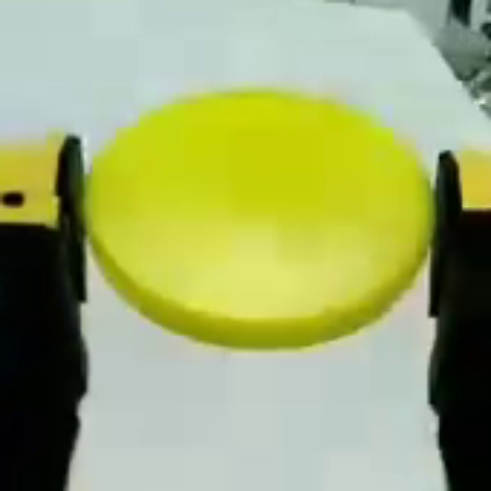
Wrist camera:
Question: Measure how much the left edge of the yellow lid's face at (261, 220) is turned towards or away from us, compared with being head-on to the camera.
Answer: towards us by 2°

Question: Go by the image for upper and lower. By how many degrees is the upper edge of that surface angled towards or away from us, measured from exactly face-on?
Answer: away from us by 29°

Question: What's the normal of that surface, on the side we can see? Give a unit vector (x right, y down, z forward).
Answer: x=0.02, y=-0.45, z=-0.89

